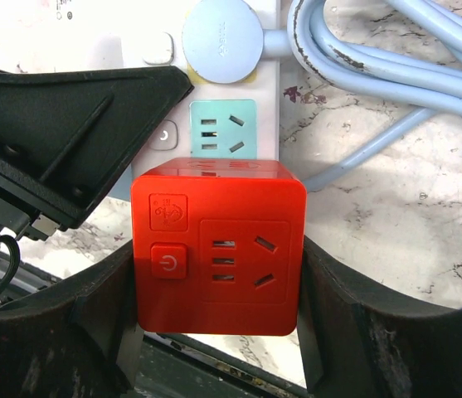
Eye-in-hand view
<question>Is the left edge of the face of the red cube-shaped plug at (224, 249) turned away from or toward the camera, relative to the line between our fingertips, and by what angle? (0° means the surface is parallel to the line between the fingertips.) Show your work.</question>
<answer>Normal (right, down, forward): [-0.02, 0.22, -0.97]
Line between the fingertips: [1.00, -0.02, -0.03]
Result: 0°</answer>
